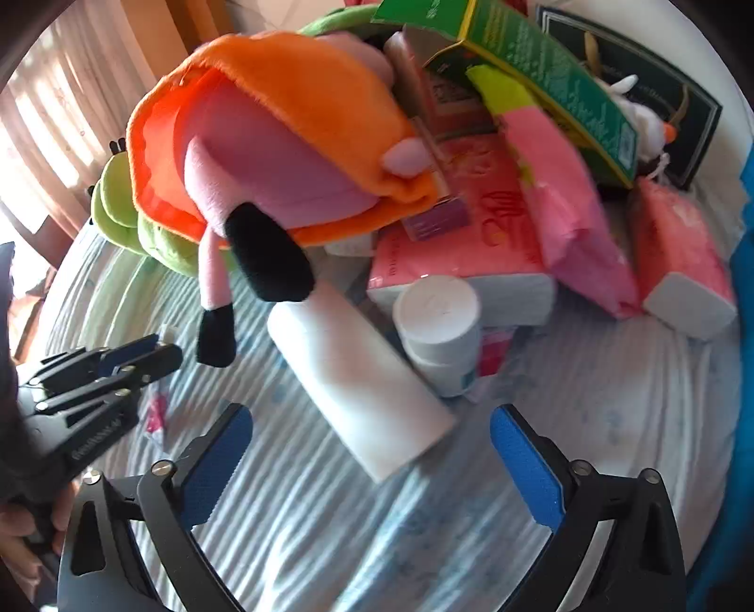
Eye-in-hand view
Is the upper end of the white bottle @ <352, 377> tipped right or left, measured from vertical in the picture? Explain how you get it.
Ends: upper <291, 292>; lower <416, 459>
Result: Left
